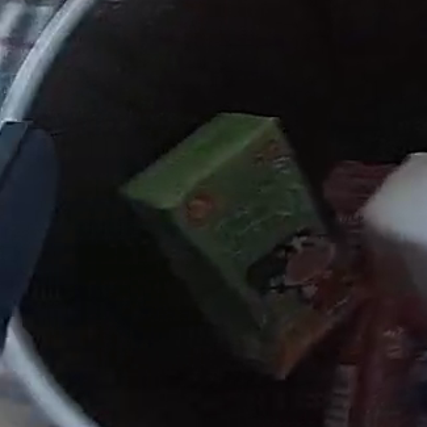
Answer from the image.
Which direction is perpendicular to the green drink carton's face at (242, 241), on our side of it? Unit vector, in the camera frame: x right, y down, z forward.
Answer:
x=0.51, y=0.27, z=-0.82
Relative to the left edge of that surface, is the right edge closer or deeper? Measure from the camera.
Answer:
Deeper.
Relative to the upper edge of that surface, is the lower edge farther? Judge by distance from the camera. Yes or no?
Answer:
Yes.
